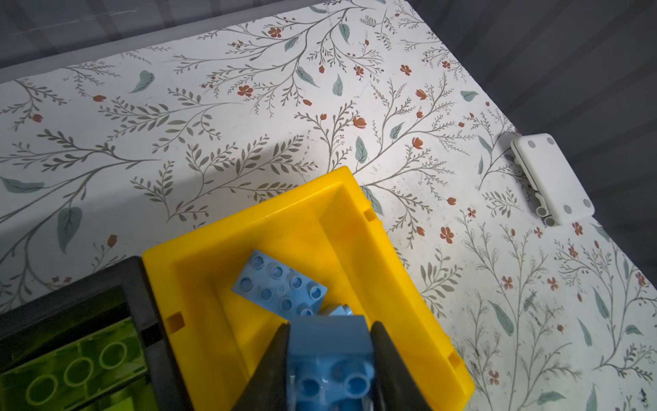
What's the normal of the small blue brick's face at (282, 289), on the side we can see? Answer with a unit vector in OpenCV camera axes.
(0.21, -0.29, -0.93)
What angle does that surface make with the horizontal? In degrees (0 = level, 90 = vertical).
3°.
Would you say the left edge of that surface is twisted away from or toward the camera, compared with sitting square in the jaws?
Toward the camera.
